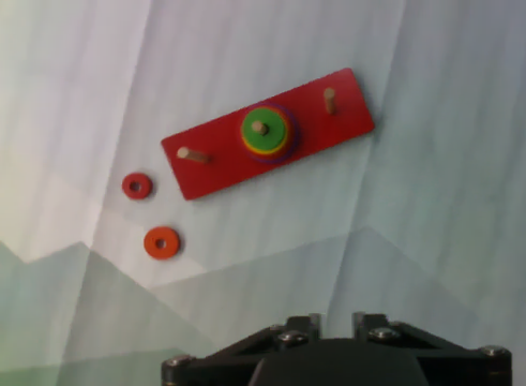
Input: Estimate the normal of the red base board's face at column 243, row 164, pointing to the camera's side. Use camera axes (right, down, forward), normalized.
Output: x=-0.14, y=0.04, z=-0.99
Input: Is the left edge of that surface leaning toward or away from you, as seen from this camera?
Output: away from me
